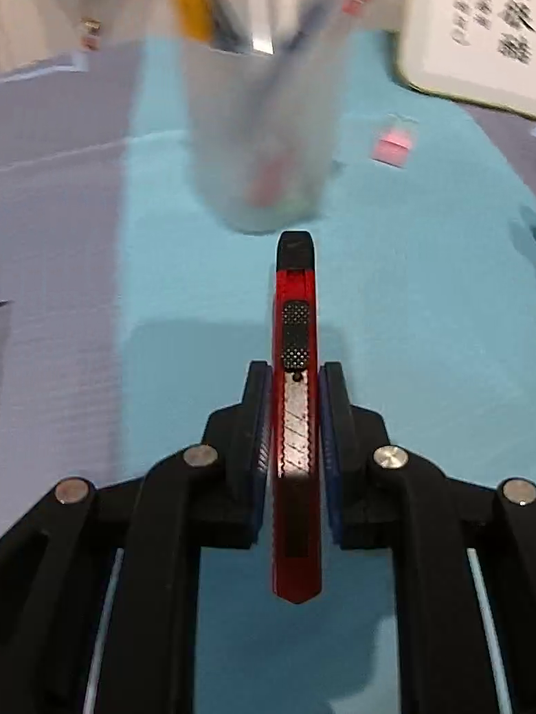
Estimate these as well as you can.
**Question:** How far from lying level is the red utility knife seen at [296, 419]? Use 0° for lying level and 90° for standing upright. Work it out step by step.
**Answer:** Ends: upper [294, 231]; lower [299, 603]
Axis, lower to upper (right, down, forward): x=0.03, y=-0.89, z=0.46
Up: x=0.00, y=-0.44, z=-0.90
Result: 1 degree.

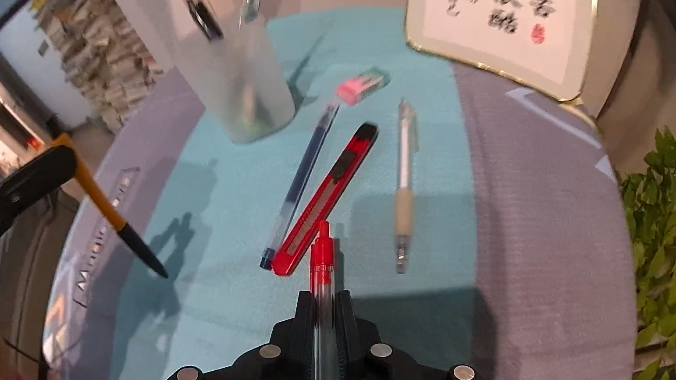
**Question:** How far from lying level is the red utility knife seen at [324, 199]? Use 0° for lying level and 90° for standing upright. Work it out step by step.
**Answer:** Ends: lower [276, 274]; upper [373, 124]
Axis, upper to lower (right, down, forward): x=-0.50, y=0.78, z=-0.38
Up: x=-0.17, y=-0.53, z=-0.83
Result: 1 degree.

